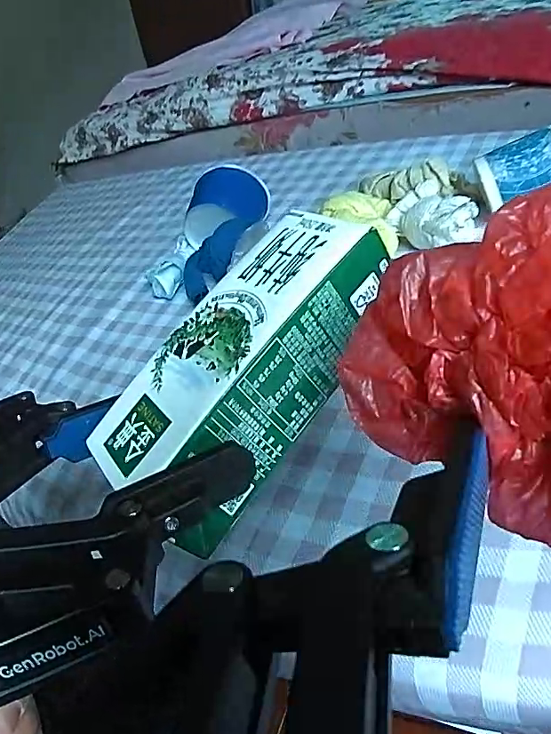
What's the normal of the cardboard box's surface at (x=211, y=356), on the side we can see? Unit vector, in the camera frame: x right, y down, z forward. [-0.52, -0.55, -0.65]
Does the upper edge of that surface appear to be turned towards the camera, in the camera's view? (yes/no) No
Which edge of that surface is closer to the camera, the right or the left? Right
